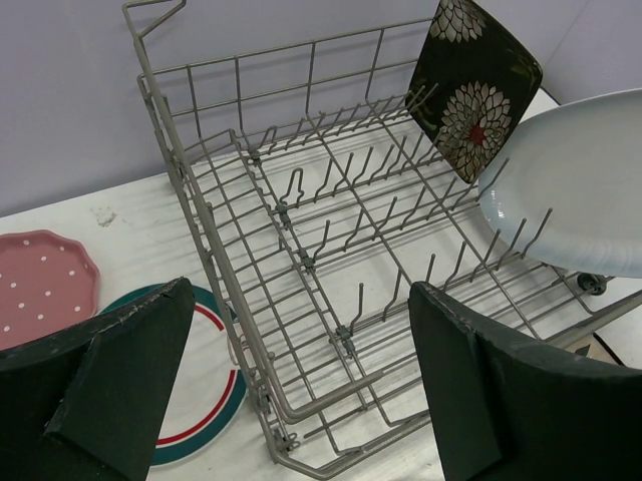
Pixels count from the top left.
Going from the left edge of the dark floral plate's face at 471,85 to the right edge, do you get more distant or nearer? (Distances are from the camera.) nearer
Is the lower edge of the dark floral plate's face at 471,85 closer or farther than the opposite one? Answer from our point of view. farther
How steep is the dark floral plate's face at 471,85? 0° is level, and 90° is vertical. 90°
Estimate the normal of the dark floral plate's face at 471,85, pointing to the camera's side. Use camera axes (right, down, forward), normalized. (-0.91, 0.30, -0.29)
